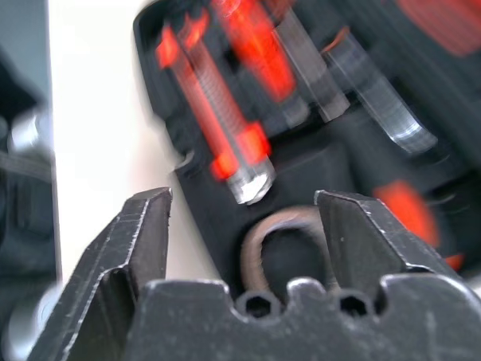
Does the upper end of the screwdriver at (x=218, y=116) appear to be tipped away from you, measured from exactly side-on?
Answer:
yes
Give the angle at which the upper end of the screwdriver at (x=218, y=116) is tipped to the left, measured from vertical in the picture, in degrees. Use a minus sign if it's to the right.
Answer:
29
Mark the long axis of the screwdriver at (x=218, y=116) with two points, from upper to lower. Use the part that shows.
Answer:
(x=168, y=24) and (x=263, y=198)
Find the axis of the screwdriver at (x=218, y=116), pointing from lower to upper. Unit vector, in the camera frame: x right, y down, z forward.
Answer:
(-0.43, -0.81, 0.39)
